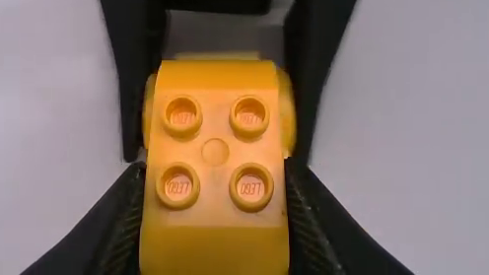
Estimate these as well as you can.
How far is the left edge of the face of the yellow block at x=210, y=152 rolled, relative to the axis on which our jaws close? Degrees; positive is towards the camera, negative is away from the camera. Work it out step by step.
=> Normal (right, down, forward): (0.05, -0.29, -0.96)
Line between the fingertips: (1.00, -0.01, 0.06)
Result: 0
